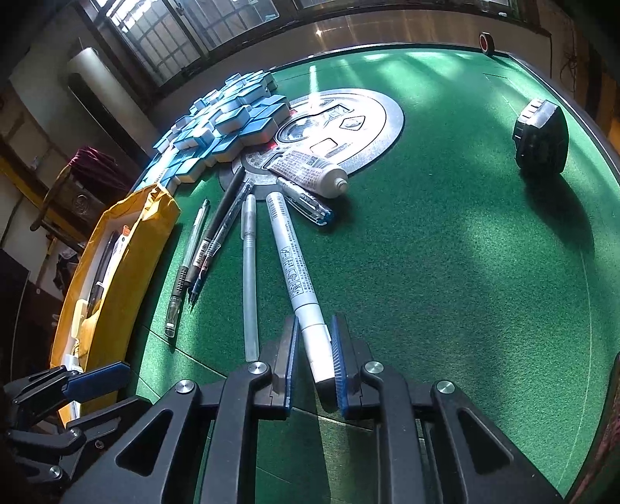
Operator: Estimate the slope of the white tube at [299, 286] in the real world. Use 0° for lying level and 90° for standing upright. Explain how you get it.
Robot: Ends: upper [271, 192]; lower [329, 380]
Axis, lower to upper (right, down, forward): [-0.28, -0.76, 0.59]
Up: [-0.34, -0.50, -0.80]
Result: 0 degrees
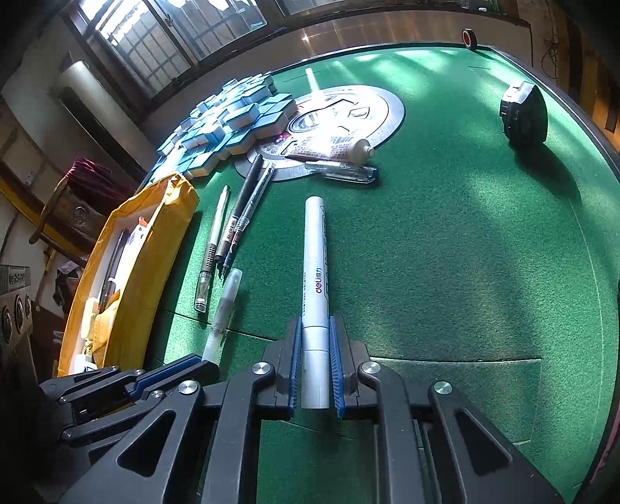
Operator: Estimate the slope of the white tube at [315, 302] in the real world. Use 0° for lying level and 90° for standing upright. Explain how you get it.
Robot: Ends: upper [313, 196]; lower [316, 408]
Axis, lower to upper (right, down, forward): [0.00, -0.78, 0.63]
Up: [-0.35, -0.50, -0.79]
Result: 6 degrees
